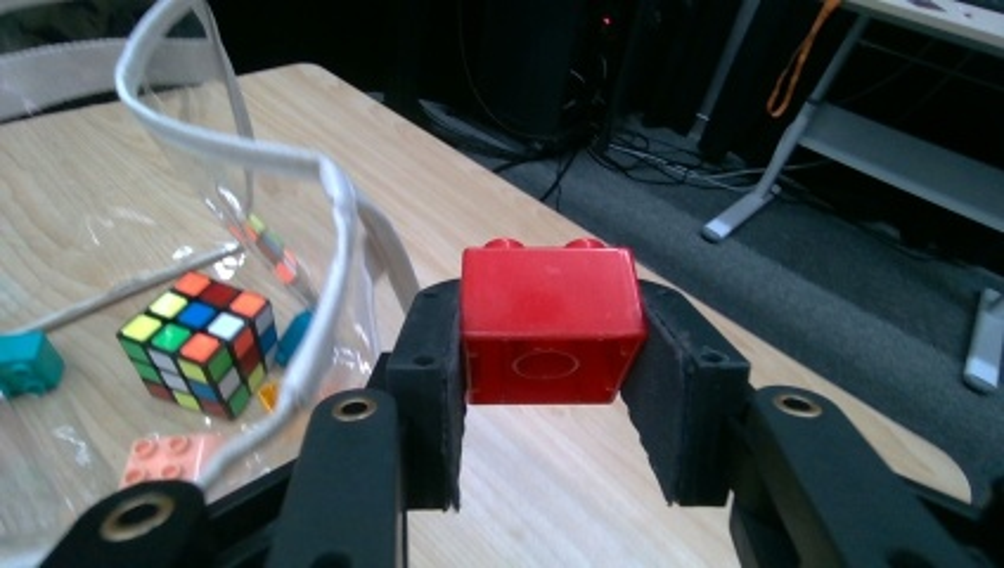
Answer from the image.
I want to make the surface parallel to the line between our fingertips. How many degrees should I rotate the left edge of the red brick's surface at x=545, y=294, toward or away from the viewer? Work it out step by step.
Normal (right, down, forward): [0.00, -0.51, -0.86]
Line between the fingertips: [1.00, 0.01, 0.01]
Result: Turn it 1° toward the viewer.
